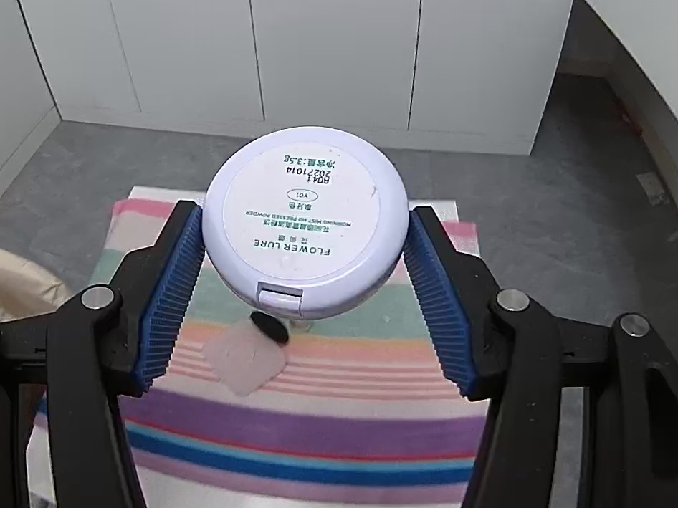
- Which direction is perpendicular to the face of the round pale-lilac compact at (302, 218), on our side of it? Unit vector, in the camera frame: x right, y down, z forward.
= (-0.04, -0.37, -0.93)
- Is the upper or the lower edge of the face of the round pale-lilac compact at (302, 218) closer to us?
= the lower edge
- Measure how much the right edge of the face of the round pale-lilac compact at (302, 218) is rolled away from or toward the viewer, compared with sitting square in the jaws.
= toward the viewer by 7°
